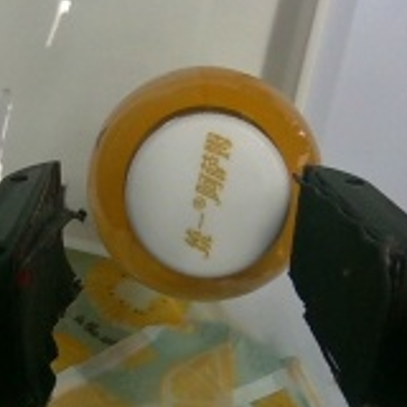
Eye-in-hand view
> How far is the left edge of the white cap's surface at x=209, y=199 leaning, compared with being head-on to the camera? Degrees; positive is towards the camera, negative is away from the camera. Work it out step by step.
Normal (right, down, forward): (0.02, 0.12, -0.99)
Result: 2
